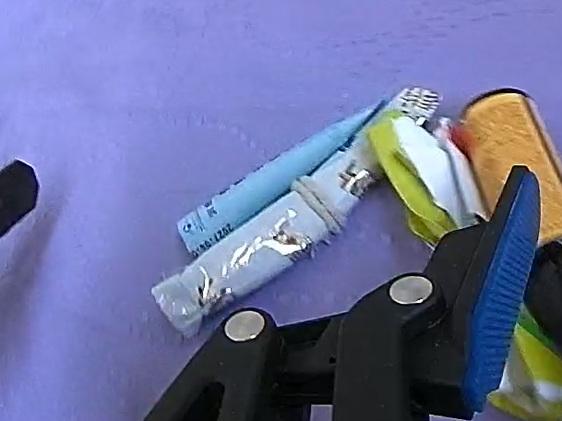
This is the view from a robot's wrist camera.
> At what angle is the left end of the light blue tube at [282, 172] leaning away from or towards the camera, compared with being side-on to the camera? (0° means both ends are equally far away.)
5° away from the camera
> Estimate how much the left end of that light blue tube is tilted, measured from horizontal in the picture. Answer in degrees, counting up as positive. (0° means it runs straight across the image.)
-35
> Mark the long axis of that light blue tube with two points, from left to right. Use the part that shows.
[183, 244] and [385, 103]
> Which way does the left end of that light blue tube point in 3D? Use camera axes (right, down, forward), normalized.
x=-0.82, y=0.56, z=0.13
